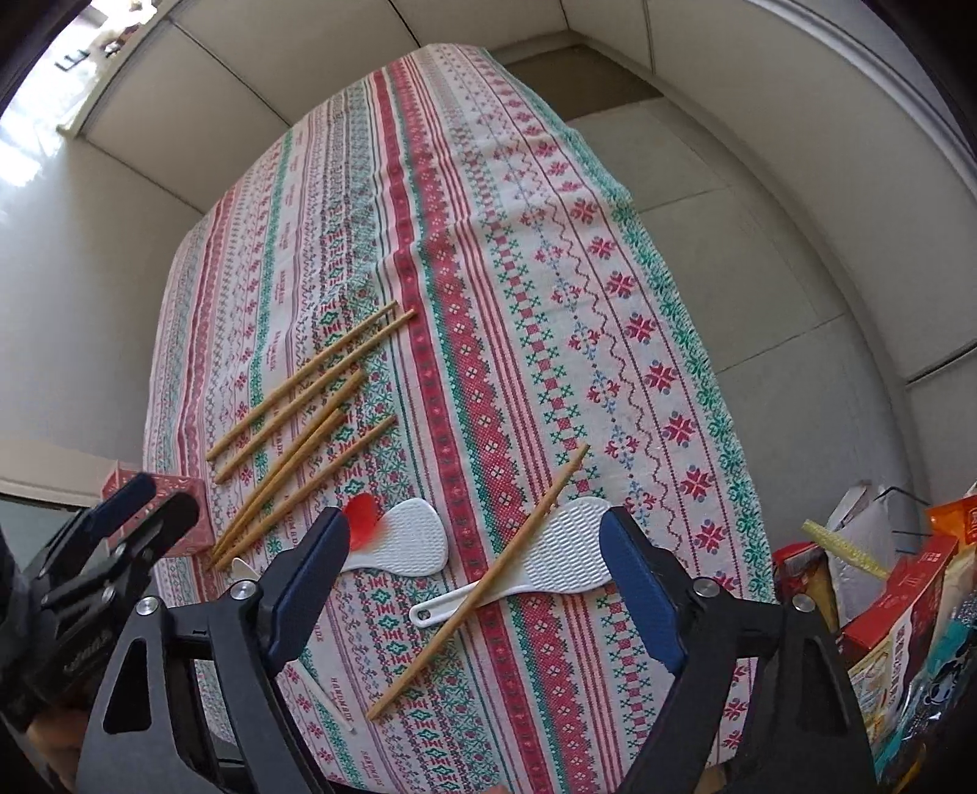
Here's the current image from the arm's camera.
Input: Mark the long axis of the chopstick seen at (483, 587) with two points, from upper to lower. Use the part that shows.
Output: (586, 443) and (367, 718)
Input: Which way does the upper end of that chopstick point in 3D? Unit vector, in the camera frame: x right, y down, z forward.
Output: (0.55, -0.84, -0.01)
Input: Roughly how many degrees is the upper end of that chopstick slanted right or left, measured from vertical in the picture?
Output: 39 degrees right
